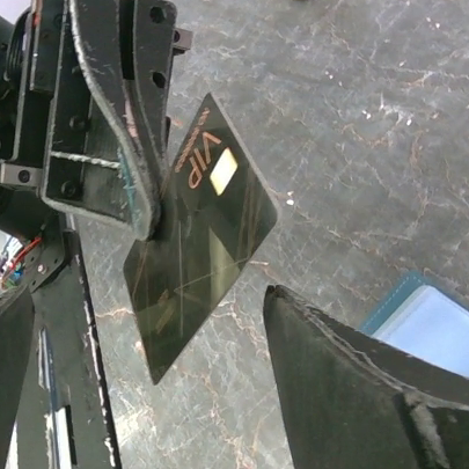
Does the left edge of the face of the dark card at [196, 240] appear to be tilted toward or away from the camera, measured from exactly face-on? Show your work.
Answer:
Normal (right, down, forward): [-0.76, -0.09, -0.64]
Result: Away
